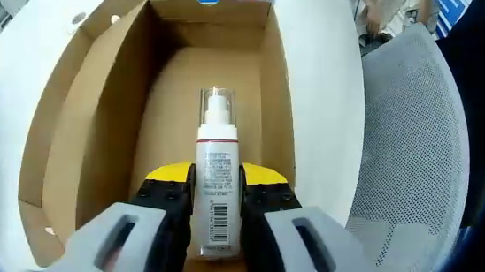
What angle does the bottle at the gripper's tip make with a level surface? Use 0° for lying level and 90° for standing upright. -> 5 degrees
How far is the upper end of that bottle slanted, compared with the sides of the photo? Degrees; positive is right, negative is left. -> 0
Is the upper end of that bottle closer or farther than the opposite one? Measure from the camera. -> farther
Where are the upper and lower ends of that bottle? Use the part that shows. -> <217, 87> and <218, 258>
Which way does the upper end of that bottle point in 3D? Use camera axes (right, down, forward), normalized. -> (-0.07, -0.94, 0.34)
